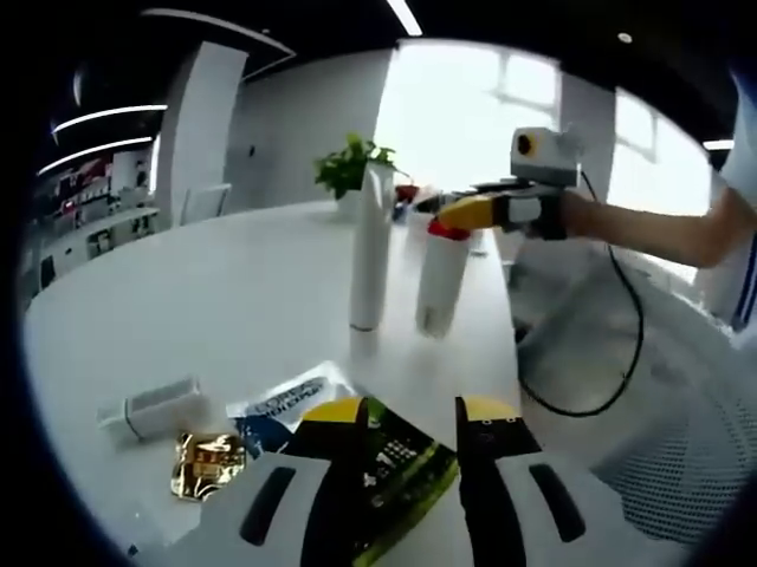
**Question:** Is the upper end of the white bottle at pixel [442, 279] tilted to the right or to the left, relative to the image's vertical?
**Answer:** Right

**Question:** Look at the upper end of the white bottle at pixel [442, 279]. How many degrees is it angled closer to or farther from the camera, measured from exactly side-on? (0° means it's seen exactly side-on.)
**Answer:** 23 degrees closer

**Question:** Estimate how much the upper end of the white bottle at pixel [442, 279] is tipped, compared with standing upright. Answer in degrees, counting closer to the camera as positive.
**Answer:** 2

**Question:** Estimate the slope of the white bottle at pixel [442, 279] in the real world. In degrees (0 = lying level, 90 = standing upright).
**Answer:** 88 degrees

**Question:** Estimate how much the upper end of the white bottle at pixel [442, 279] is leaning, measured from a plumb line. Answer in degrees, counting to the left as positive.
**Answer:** 0

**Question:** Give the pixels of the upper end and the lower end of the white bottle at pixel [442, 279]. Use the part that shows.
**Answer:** [453, 223] and [429, 336]

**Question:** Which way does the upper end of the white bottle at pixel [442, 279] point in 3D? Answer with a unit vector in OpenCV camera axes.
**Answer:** (0.09, -0.90, -0.42)

